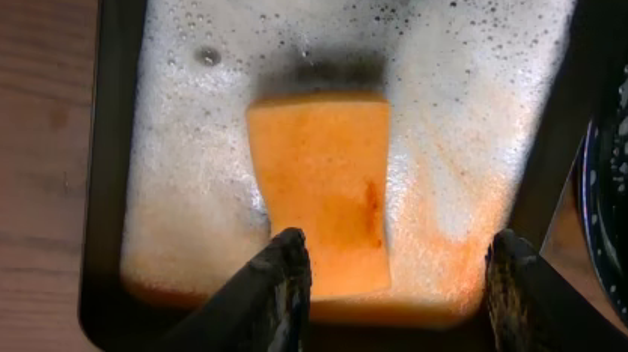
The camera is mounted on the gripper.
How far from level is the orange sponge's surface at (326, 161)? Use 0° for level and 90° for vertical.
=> 3°
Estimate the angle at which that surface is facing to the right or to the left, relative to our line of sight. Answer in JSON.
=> {"direction": "left", "degrees": 1}
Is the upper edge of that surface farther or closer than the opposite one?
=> Closer
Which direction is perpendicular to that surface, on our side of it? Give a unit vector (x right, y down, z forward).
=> [-0.04, 0.45, -0.89]
